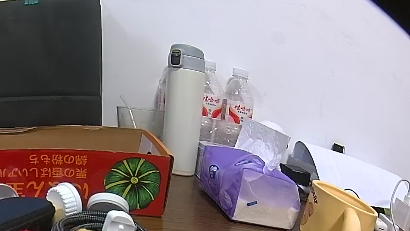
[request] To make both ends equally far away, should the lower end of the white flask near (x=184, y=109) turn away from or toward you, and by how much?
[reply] Turn it toward me by 3 degrees
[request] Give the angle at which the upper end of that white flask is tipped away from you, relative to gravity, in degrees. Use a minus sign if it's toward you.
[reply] -1
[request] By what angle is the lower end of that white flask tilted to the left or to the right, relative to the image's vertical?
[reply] Left by 3 degrees
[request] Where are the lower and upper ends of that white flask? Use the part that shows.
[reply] (x=179, y=174) and (x=186, y=44)
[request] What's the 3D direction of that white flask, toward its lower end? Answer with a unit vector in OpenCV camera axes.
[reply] x=-0.13, y=0.99, z=0.06
